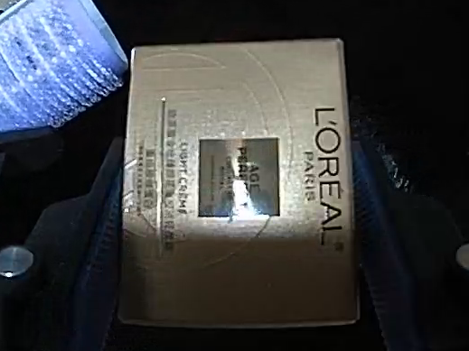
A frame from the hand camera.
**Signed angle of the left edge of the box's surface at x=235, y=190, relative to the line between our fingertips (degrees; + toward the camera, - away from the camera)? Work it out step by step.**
Normal (right, down, forward): [-0.11, -0.18, -0.98]
Line between the fingertips: [1.00, 0.01, -0.02]
Result: -5

